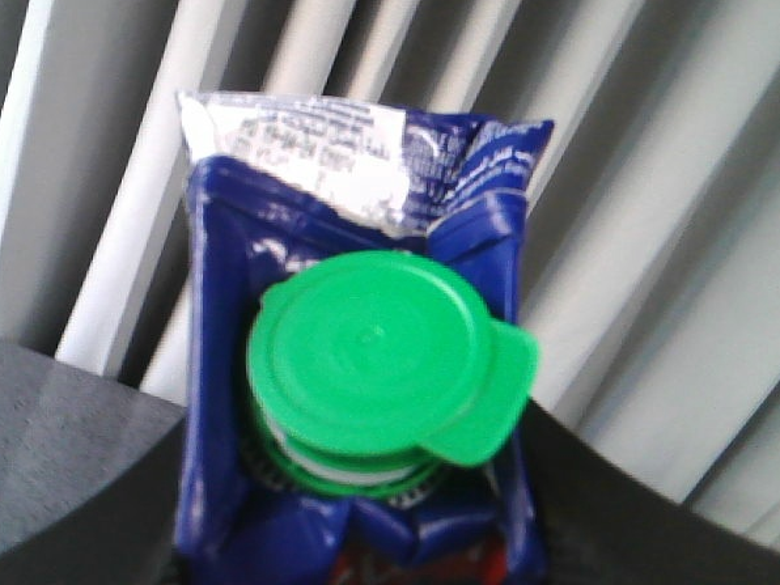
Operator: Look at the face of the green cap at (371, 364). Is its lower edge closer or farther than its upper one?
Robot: closer
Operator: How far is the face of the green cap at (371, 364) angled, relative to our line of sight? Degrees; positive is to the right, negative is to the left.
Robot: -4
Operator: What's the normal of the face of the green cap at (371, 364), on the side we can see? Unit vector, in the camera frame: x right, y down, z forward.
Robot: [-0.04, -0.49, -0.87]
